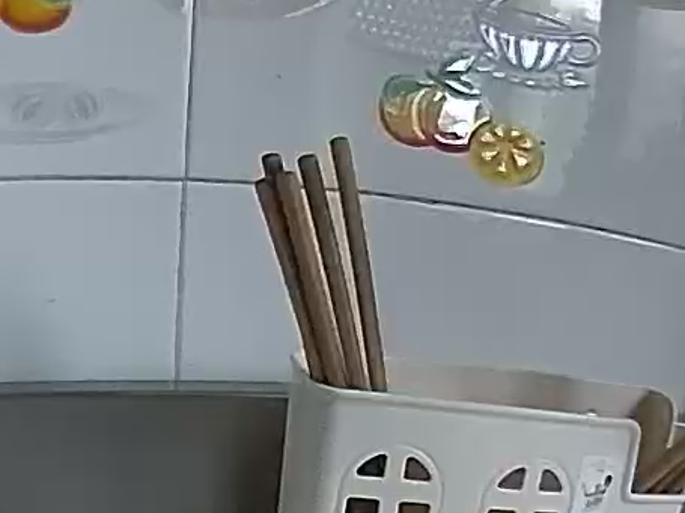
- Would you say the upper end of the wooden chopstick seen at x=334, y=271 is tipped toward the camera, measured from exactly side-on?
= yep
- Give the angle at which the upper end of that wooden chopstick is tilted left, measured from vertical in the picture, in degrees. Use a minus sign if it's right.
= 13
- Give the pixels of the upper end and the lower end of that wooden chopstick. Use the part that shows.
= x=306, y=154 and x=359, y=390
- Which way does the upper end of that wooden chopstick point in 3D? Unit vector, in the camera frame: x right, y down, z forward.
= x=-0.18, y=-0.89, z=-0.43
